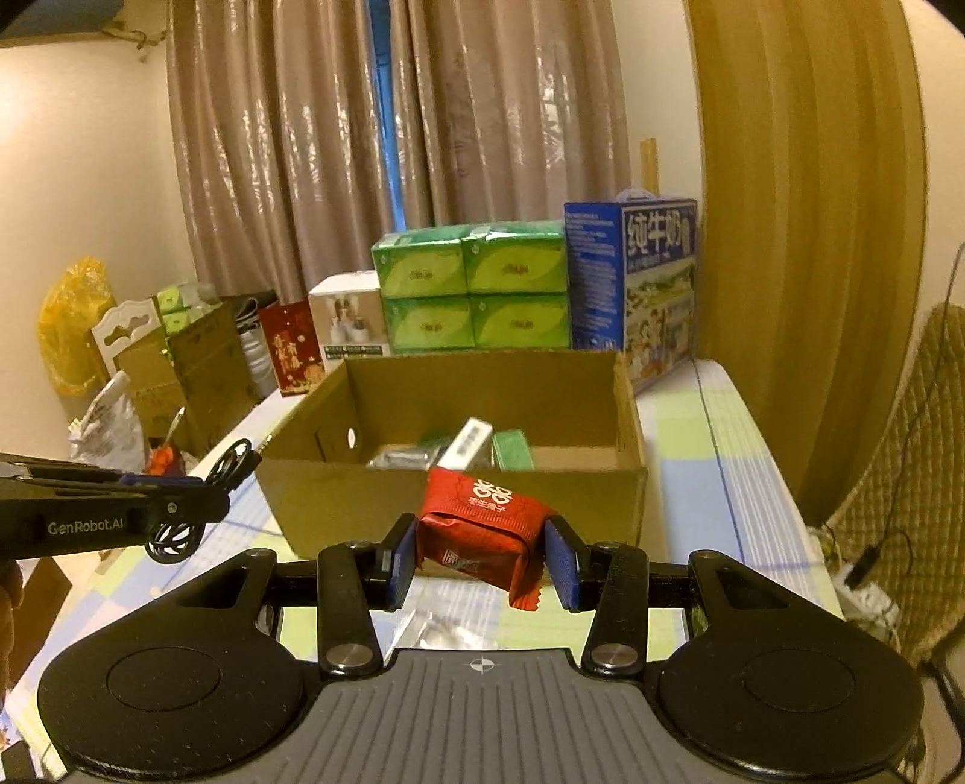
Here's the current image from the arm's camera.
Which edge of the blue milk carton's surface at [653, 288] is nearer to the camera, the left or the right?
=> the left edge
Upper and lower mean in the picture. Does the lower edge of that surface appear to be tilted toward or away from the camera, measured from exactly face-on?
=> away from the camera
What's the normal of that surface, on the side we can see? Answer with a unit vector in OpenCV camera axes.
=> (0.61, 0.30, -0.73)
